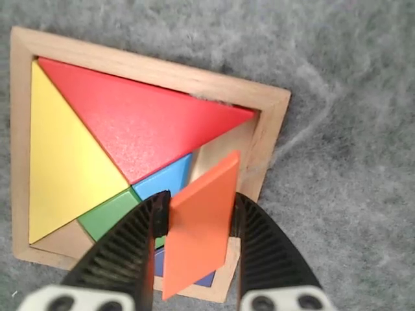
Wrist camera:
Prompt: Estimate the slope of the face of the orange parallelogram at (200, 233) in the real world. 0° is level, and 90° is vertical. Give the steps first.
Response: Normal (right, down, forward): x=0.09, y=0.48, z=-0.87
Up: x=-0.06, y=0.33, z=-0.94
Result: 13°

